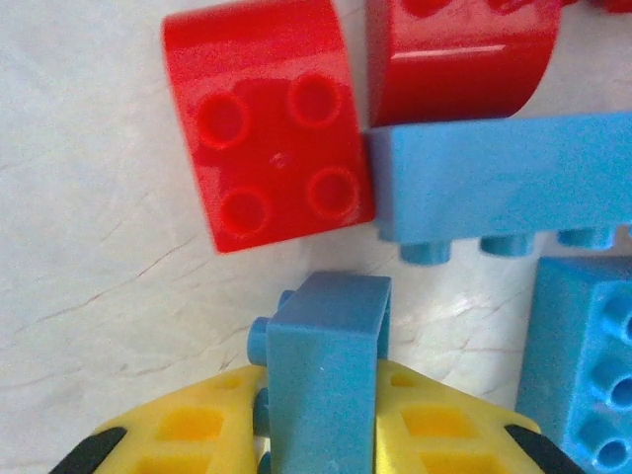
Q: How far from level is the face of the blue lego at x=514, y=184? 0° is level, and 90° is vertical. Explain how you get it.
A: Normal (right, down, forward): x=0.08, y=0.22, z=-0.97
Up: x=0.10, y=0.23, z=-0.97
Result: 1 deg
